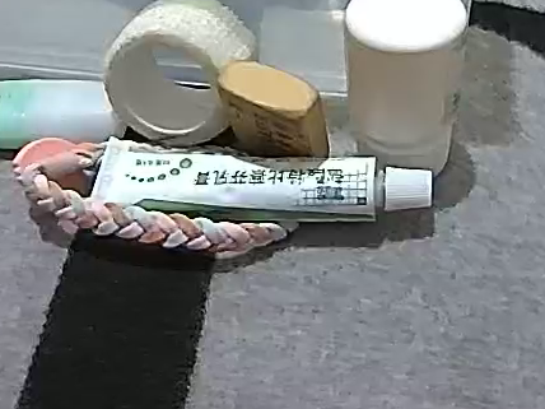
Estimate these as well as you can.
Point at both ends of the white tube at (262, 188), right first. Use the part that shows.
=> (433, 196) and (91, 173)
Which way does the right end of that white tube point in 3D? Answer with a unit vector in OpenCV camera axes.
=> [0.98, 0.07, -0.19]
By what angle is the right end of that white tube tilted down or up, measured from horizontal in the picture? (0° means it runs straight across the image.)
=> Down by 4 degrees.
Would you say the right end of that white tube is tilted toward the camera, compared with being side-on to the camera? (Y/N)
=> Y
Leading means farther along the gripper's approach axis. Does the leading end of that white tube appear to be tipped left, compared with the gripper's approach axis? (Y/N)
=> Y
